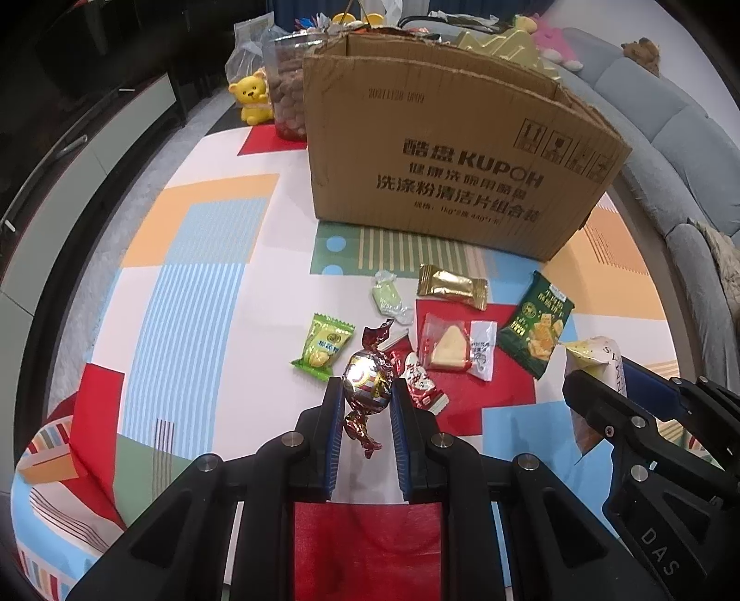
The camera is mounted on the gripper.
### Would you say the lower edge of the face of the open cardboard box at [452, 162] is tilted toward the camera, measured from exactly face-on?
no

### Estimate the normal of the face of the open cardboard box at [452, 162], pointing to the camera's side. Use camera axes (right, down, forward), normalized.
[-0.13, 0.87, -0.48]

